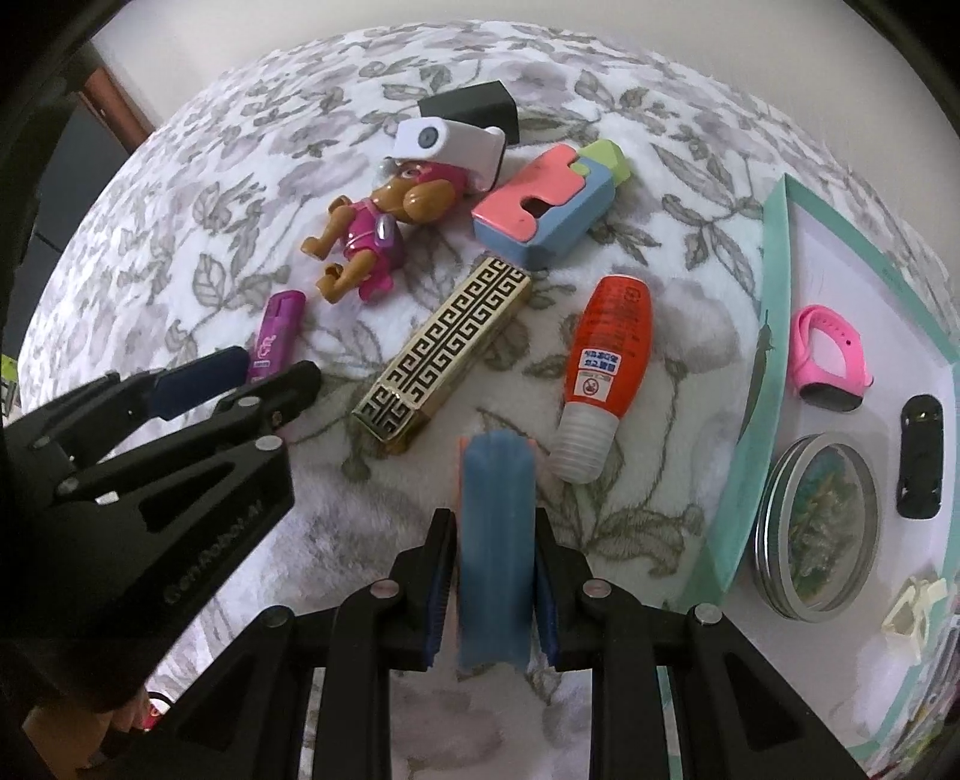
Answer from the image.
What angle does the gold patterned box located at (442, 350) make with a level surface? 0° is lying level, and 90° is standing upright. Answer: 1°
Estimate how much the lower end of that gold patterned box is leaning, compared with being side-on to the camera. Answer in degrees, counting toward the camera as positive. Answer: 12
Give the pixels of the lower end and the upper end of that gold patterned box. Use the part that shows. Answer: (370, 439) and (518, 264)
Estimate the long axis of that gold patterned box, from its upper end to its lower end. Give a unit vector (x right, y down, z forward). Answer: x=-0.62, y=0.77, z=-0.18
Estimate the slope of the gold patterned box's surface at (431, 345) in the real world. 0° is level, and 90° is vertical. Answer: 0°
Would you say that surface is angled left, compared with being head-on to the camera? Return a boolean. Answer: True
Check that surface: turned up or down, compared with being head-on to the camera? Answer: Up
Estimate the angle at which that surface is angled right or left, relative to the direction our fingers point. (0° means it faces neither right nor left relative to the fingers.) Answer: 4° left
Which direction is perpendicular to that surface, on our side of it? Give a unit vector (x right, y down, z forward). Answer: x=-0.08, y=-0.29, z=-0.95
